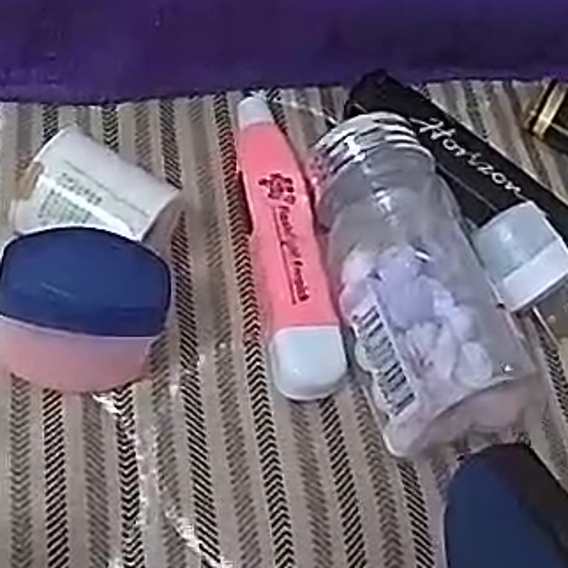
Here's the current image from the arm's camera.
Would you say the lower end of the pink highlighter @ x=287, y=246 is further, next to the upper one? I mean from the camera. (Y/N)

N

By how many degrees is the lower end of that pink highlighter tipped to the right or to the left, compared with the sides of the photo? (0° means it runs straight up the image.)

Right by 11°.

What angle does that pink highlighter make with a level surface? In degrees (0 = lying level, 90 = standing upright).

0°.

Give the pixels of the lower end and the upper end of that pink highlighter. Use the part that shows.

x=315, y=399 and x=255, y=93

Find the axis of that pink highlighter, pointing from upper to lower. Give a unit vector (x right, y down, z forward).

(0.16, 0.83, -0.54)

